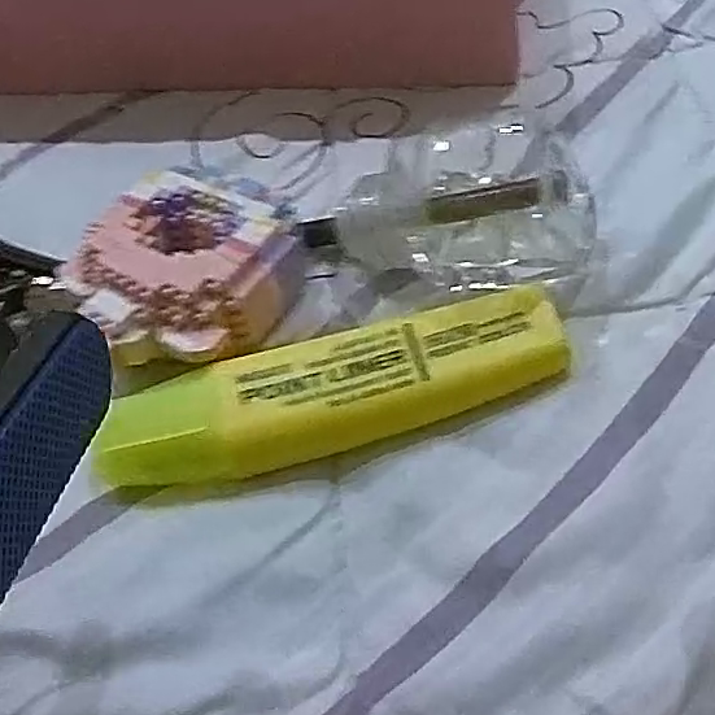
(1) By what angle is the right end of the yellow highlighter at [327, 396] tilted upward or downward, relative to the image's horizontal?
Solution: 16° up
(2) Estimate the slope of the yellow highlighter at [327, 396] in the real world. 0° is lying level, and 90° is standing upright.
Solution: 0°
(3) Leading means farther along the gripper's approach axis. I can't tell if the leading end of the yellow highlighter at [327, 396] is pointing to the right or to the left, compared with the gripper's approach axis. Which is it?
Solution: right
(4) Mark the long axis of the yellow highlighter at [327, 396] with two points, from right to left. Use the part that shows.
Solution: [560, 320] and [90, 455]
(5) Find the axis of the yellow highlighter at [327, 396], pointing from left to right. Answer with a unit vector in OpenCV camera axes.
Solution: (0.96, -0.29, 0.02)
